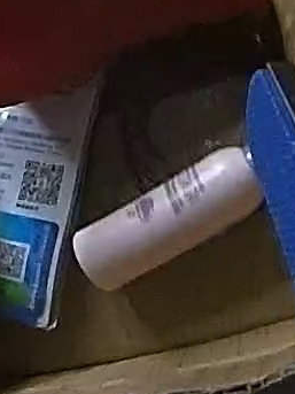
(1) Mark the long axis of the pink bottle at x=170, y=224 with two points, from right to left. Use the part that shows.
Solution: x=259, y=177 and x=79, y=267
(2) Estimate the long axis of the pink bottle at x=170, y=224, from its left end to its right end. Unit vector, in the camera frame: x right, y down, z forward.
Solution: x=0.88, y=-0.45, z=-0.13
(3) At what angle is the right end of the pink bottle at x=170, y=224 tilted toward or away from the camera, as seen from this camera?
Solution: 7 degrees toward
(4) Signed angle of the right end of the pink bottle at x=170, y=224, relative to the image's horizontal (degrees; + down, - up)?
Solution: -26
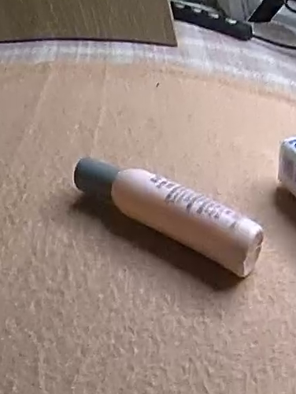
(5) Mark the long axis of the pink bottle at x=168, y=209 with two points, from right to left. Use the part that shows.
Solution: x=257, y=261 and x=75, y=167
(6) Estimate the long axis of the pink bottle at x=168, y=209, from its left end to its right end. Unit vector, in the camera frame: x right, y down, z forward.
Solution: x=0.84, y=0.36, z=-0.42
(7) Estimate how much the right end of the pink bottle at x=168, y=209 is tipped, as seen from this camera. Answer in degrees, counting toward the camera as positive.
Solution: 23
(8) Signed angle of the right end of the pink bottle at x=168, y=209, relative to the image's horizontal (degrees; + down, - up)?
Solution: 27
